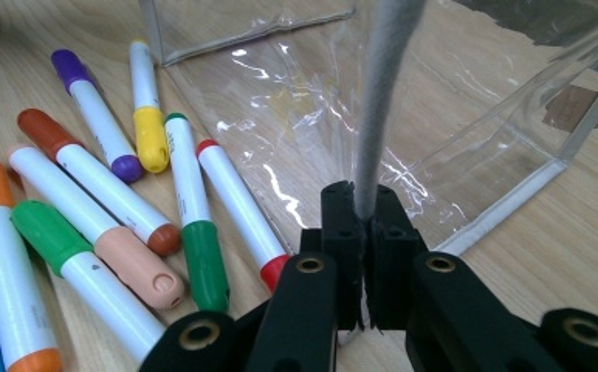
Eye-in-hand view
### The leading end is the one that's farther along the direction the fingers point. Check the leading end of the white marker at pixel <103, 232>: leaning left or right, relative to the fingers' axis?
Left

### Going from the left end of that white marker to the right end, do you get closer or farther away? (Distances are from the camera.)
Closer

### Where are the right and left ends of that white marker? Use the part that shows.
<176, 303> and <14, 147>

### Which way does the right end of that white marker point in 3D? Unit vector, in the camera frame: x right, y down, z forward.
[0.76, 0.57, -0.31]

